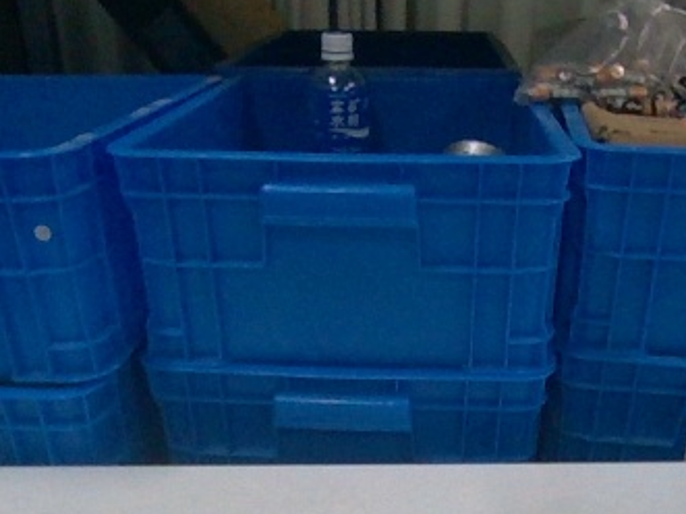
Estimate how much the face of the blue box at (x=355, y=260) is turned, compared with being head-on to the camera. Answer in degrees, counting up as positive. -21
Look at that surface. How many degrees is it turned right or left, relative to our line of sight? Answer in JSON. {"direction": "left", "degrees": 5}
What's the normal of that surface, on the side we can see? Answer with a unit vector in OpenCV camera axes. x=-0.09, y=0.35, z=-0.93
